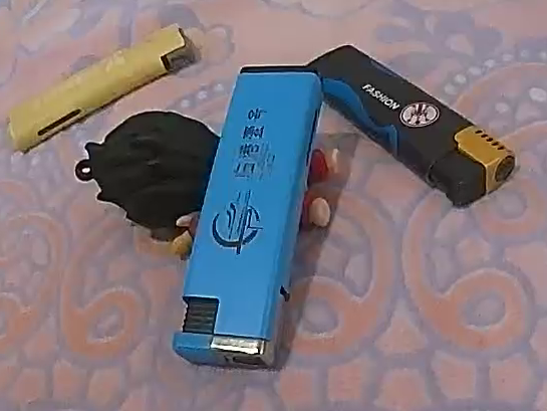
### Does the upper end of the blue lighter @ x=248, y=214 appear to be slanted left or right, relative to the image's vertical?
Right.

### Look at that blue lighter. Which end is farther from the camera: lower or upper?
The upper end.

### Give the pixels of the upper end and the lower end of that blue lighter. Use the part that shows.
x=281, y=63 and x=221, y=367

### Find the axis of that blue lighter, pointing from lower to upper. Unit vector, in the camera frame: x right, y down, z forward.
[0.16, -0.88, 0.44]

